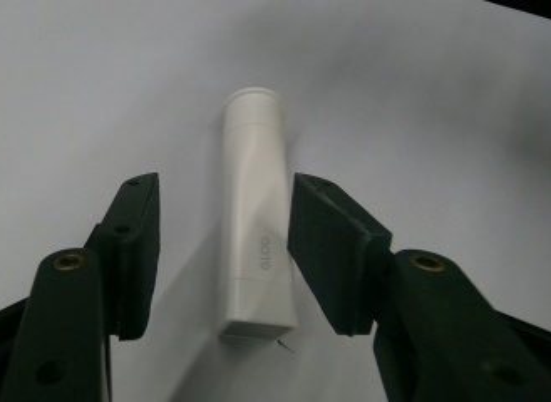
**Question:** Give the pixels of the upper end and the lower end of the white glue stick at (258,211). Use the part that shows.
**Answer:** (260,87) and (255,336)

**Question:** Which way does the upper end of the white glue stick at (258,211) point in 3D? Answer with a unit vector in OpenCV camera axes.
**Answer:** x=-0.01, y=-0.85, z=0.52

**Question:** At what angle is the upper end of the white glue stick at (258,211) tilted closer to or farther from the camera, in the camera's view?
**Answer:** 34° farther from the camera.

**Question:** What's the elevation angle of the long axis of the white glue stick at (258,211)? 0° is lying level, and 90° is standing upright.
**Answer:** 4°.

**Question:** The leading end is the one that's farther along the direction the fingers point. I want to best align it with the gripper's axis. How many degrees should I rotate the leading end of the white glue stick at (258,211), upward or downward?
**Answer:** Turn it 41° downward.

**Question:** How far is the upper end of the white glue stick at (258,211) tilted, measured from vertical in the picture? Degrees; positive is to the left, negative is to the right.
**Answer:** -1

